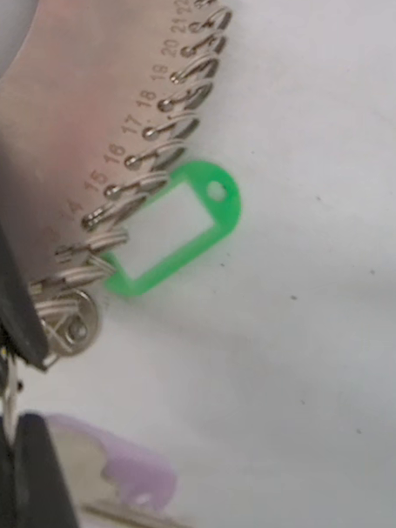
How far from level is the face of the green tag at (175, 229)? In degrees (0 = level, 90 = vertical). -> 0 degrees
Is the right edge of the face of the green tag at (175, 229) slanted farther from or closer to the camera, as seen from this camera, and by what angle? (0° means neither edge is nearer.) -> 5 degrees farther
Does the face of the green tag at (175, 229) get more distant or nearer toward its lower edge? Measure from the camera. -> Nearer
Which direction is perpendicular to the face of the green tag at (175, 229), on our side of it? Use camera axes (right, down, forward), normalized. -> (0.12, -0.10, -0.99)
